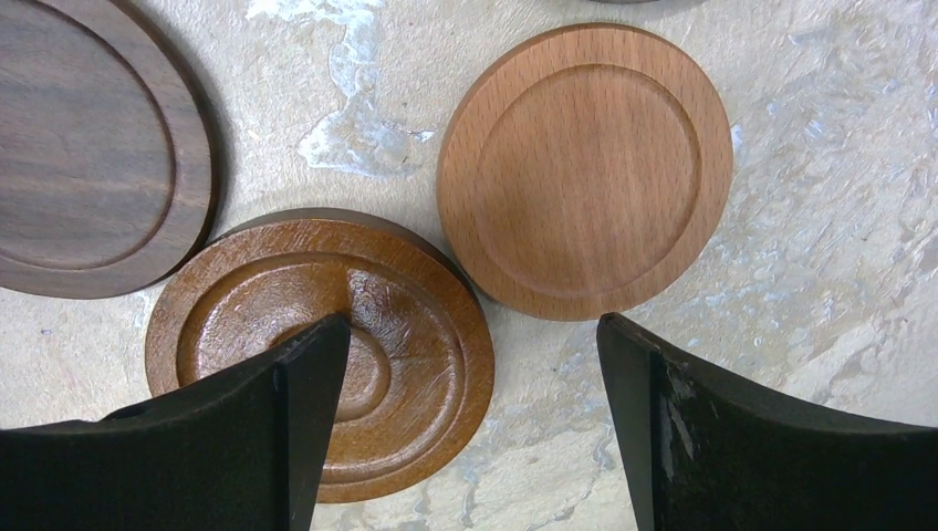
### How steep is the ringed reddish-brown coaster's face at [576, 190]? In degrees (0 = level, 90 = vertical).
1 deg

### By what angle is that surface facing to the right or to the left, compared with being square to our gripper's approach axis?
7 deg to the right

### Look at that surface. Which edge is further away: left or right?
The right edge

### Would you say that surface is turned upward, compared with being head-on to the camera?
No

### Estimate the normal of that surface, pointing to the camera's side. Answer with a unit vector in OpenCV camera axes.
(0.09, 0.37, -0.93)

